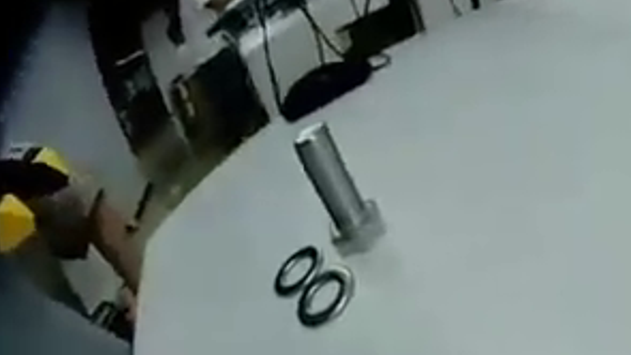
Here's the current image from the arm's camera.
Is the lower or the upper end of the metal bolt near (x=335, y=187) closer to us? The upper end.
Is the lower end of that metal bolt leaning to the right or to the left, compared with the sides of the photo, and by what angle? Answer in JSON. {"direction": "right", "degrees": 29}
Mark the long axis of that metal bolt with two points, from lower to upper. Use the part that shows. (x=370, y=244) and (x=305, y=129)
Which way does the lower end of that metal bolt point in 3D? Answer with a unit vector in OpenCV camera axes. [0.52, 0.79, 0.33]
